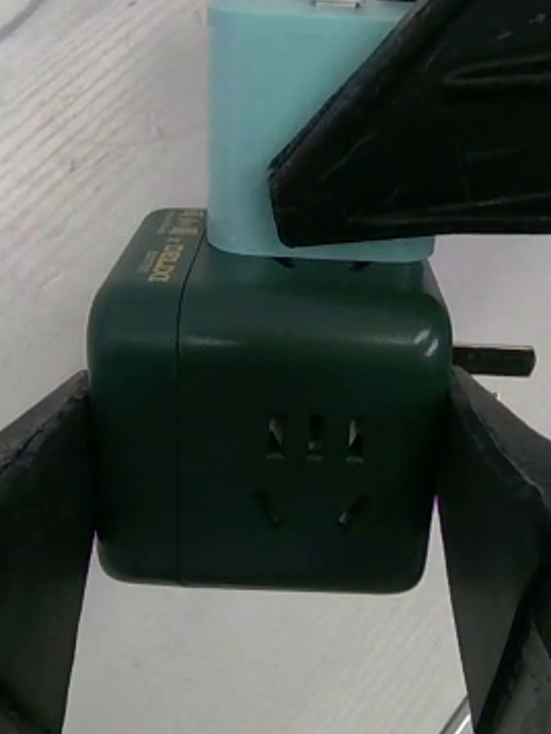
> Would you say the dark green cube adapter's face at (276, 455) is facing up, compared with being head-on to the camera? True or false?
False
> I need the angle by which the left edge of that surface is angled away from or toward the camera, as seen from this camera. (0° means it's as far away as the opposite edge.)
Away from the camera by 2 degrees
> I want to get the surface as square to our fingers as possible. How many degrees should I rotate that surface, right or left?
0 degrees
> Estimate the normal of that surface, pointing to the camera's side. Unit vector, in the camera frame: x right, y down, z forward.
[-0.04, 0.43, -0.90]
